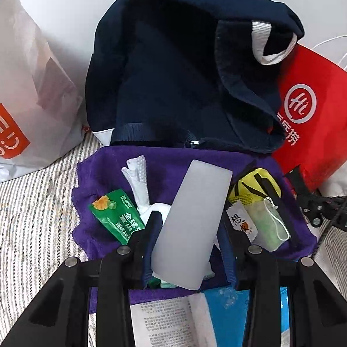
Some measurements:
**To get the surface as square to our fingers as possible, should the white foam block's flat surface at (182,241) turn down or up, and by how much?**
Turn it down by 38°

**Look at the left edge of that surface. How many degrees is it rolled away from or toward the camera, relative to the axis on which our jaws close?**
Toward by 1°

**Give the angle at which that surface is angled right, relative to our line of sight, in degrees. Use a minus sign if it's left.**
0

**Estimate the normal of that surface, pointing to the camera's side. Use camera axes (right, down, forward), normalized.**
[-0.04, -0.36, -0.93]

